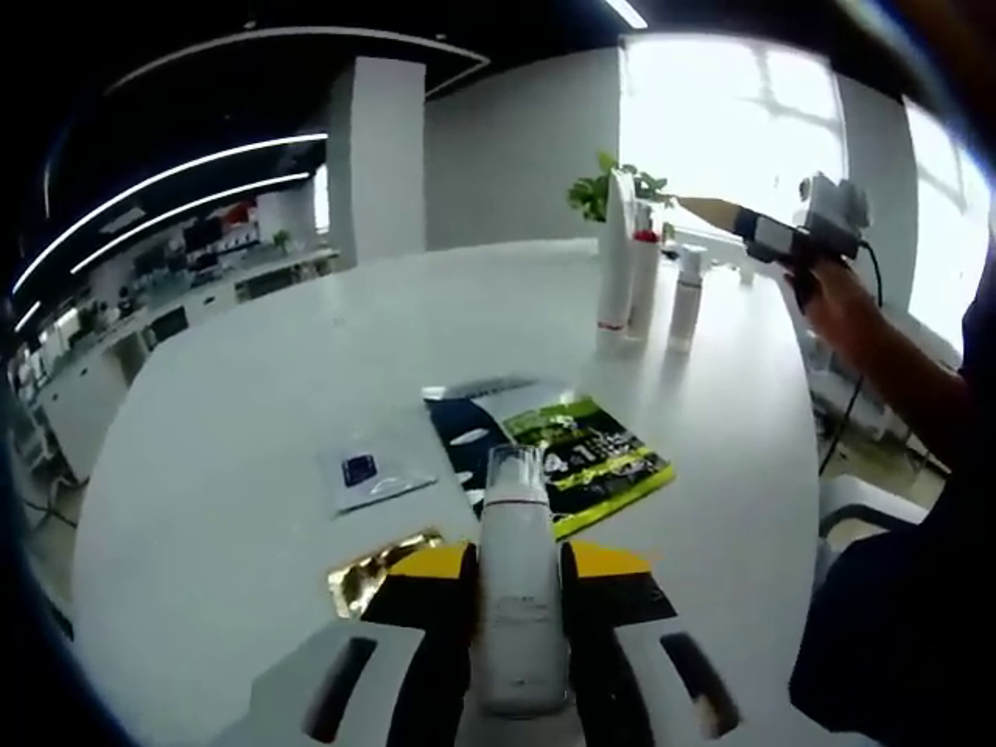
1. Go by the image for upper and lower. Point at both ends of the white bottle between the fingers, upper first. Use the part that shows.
x=514, y=445 and x=522, y=716
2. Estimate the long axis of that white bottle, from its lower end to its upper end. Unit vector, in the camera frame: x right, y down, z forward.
x=0.02, y=-0.60, z=0.80
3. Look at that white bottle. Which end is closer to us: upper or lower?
Lower
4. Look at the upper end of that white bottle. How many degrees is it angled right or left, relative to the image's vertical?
2° left
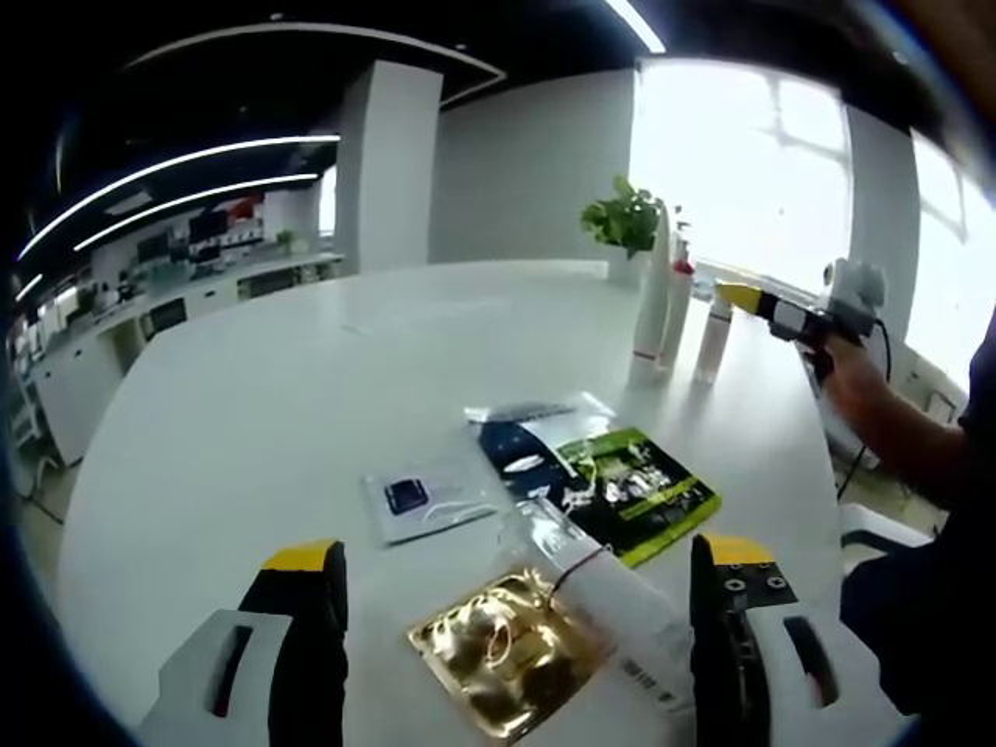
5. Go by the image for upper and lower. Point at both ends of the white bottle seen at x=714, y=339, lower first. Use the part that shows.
x=703, y=381 and x=724, y=296
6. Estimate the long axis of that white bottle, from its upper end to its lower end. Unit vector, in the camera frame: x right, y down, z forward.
x=-0.01, y=0.90, z=0.44
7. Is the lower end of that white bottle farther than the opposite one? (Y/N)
Y
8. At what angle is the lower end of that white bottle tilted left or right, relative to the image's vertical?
14° left
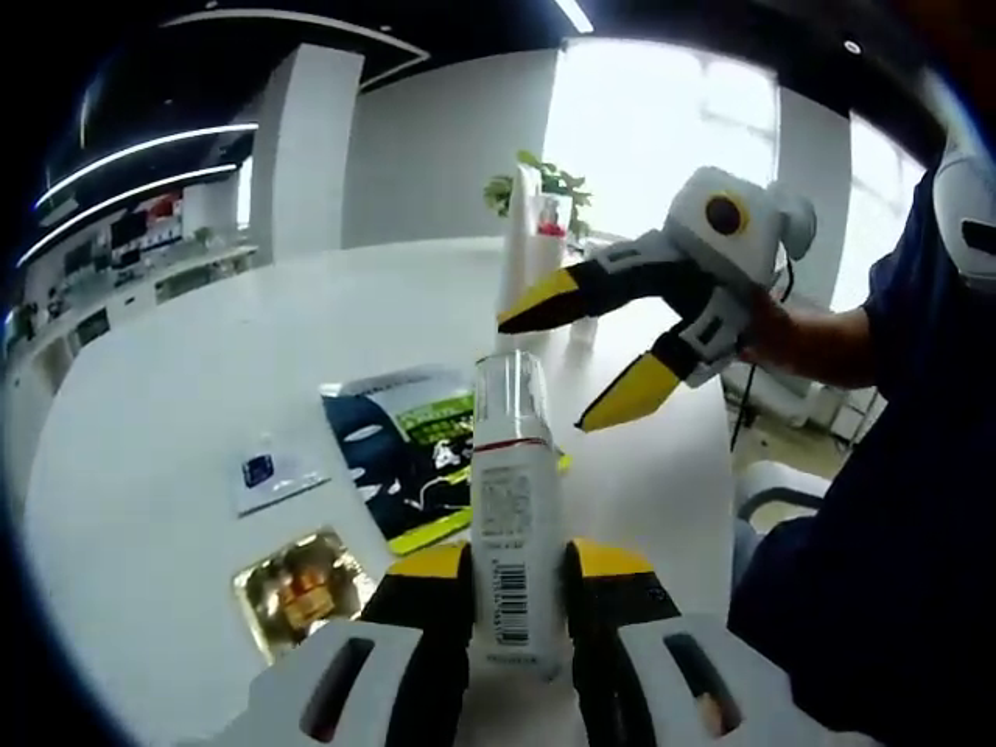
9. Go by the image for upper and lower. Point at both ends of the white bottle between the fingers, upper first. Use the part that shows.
x=507, y=351 and x=523, y=679
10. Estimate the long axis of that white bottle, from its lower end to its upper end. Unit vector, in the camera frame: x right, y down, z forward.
x=-0.02, y=-0.83, z=0.56
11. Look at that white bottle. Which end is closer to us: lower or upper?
Lower
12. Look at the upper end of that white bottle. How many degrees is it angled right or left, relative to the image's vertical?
3° left
